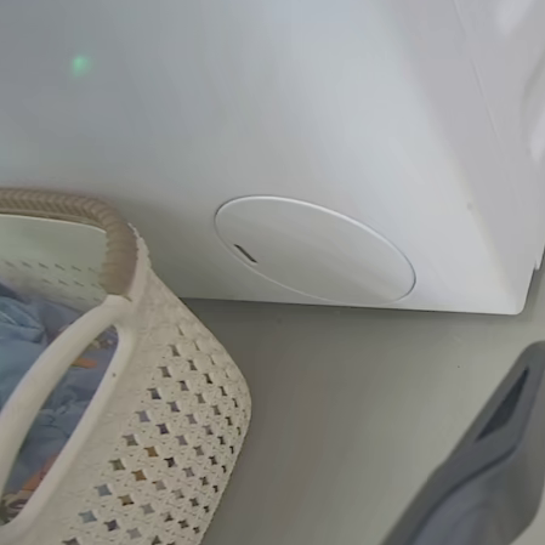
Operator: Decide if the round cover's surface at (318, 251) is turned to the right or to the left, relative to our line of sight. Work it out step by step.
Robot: Normal (right, down, forward): x=-0.38, y=0.83, z=-0.41
Result: Left.
